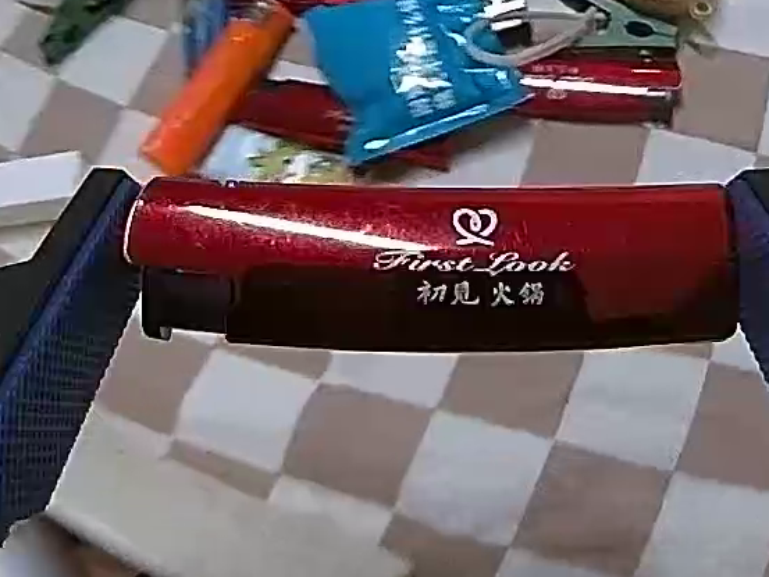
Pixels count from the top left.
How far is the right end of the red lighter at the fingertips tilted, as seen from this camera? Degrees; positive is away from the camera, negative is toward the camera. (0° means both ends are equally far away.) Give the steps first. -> Ends: right (736, 263); left (123, 256)
Axis, left to right (right, down, forward): (1.00, 0.02, 0.03)
Result: 5
